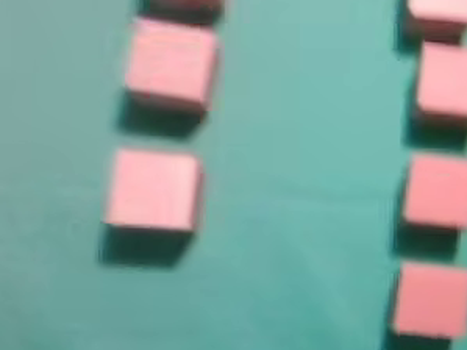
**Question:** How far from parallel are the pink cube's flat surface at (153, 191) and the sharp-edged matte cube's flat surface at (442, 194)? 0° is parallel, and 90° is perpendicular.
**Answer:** 2°

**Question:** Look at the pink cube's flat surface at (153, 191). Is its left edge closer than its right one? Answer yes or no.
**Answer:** No

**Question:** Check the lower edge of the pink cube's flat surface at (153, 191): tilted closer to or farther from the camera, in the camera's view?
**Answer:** Closer

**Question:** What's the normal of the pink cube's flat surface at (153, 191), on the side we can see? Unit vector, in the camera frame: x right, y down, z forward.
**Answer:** [-0.14, -0.19, -0.97]

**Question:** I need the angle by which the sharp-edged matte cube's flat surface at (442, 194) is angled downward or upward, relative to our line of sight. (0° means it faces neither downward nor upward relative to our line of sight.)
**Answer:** 9° up

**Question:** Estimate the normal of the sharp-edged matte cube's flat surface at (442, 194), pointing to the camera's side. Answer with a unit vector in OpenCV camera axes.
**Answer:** [-0.17, -0.17, -0.97]

